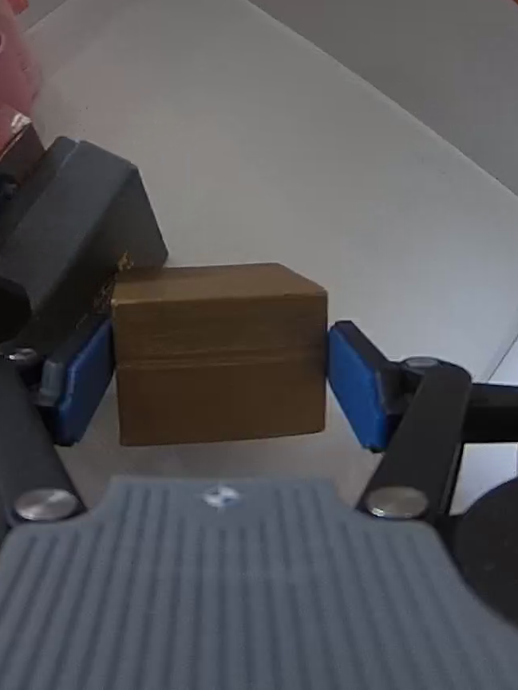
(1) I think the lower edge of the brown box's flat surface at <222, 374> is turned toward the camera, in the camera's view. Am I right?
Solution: No.
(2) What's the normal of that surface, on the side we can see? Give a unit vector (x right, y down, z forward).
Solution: x=0.08, y=0.29, z=-0.95
